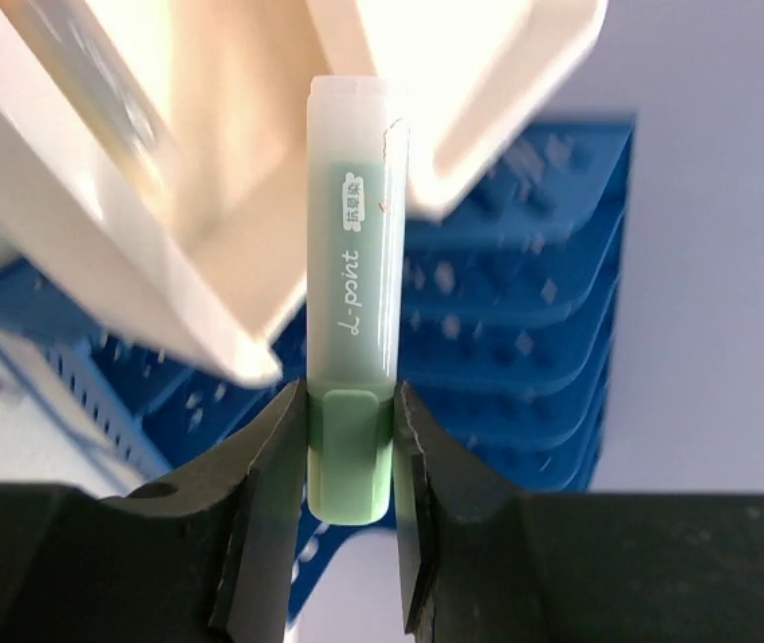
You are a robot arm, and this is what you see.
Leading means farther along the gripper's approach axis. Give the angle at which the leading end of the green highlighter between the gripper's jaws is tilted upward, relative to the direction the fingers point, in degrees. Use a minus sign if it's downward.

53

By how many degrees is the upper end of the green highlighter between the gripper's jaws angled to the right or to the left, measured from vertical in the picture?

To the right by 2 degrees.

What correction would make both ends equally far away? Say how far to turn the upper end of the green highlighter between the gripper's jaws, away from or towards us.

Turn it away from us by 13 degrees.

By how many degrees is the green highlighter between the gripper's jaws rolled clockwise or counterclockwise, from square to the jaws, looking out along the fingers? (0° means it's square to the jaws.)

Clockwise by 2 degrees.

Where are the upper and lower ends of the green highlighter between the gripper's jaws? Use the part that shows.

[362, 76] and [346, 524]

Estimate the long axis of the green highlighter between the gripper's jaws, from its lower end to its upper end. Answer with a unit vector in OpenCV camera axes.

x=0.05, y=-0.98, z=-0.22

